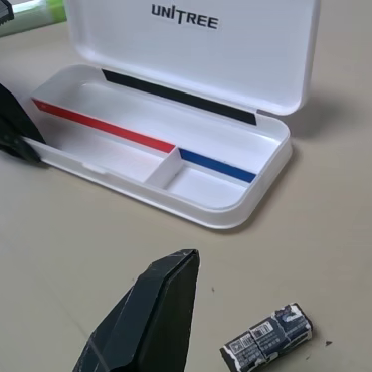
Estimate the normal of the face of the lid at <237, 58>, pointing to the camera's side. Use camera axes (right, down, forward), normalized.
[-0.61, 0.40, -0.68]

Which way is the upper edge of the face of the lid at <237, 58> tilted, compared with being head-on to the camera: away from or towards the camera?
Towards

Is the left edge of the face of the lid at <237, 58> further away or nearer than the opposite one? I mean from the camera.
Further away

